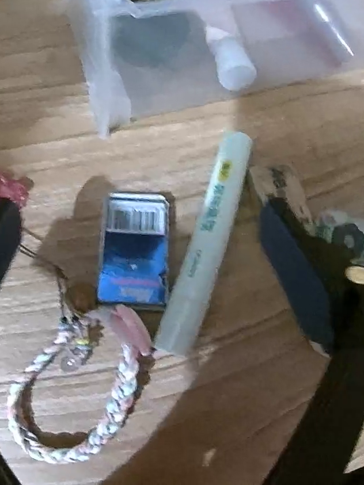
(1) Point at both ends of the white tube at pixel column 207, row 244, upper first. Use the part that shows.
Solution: column 238, row 132 and column 169, row 352
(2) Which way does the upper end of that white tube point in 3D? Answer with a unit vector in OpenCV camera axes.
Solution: [0.30, -0.90, 0.31]
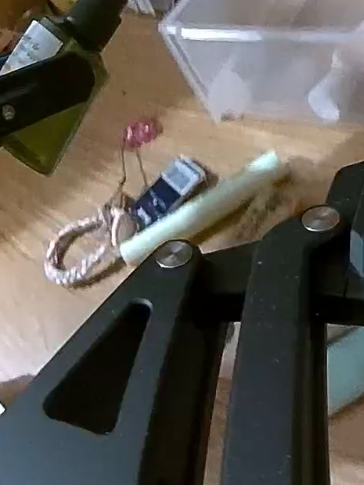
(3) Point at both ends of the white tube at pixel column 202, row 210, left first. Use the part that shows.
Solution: column 121, row 257 and column 283, row 161
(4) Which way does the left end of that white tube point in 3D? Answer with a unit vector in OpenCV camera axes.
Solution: [-0.83, 0.51, 0.22]
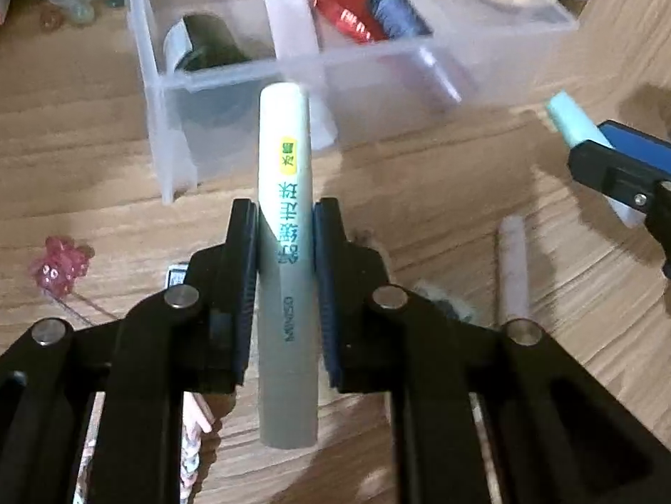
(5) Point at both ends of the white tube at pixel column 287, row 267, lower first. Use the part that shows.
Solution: column 290, row 448 and column 283, row 83
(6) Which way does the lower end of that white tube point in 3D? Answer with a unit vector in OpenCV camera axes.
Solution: [0.06, 0.97, -0.25]
